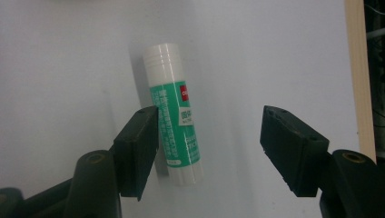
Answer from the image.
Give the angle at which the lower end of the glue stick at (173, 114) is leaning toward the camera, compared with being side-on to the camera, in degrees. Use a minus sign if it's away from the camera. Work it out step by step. Ends: lower (187, 184); upper (160, 44)
Axis, upper to lower (right, down, forward): (0.18, 0.98, 0.08)
Result: -6
